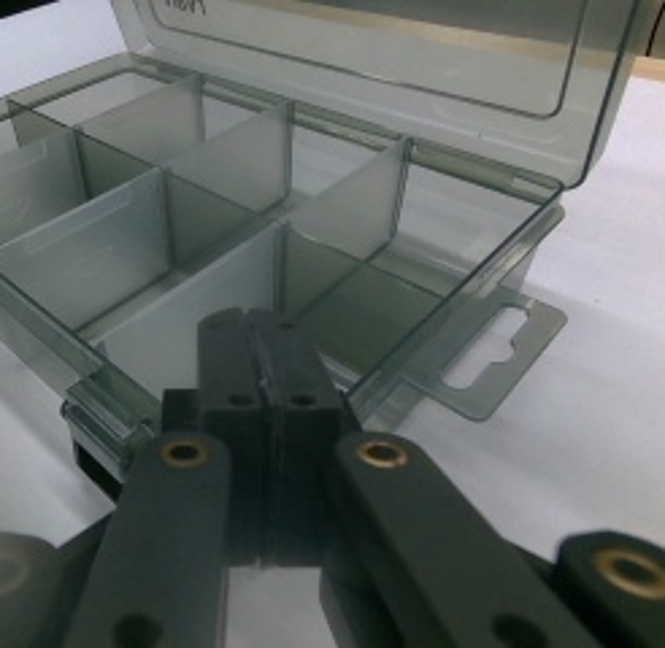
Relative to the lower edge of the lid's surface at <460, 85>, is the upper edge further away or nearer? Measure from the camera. nearer
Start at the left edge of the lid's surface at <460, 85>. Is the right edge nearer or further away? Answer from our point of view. nearer
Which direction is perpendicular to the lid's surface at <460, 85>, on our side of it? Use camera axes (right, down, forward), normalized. x=-0.61, y=0.63, z=-0.47
